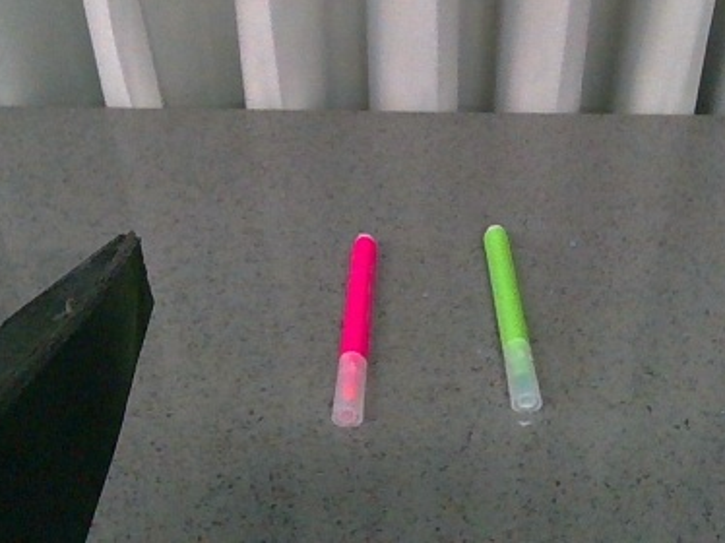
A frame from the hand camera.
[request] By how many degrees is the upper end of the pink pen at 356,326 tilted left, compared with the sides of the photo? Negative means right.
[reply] -6
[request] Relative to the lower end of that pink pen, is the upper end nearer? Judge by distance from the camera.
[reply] no
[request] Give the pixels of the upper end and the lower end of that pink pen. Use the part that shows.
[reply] 366,233 and 345,426
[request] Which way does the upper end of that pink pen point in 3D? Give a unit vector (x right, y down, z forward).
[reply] [0.07, -0.69, 0.72]
